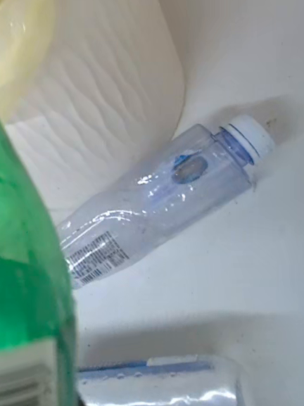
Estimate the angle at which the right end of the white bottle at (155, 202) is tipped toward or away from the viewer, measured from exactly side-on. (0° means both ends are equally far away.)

0°

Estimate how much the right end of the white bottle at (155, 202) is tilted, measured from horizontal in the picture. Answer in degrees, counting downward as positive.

-36

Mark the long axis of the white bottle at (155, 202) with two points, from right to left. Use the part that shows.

(261, 125) and (61, 269)

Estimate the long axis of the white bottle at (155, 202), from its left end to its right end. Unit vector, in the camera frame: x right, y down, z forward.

[0.79, -0.61, 0.00]

